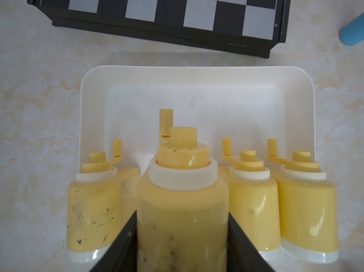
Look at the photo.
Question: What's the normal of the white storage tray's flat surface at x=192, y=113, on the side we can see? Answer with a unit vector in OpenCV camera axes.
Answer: [-0.02, -0.03, -1.00]

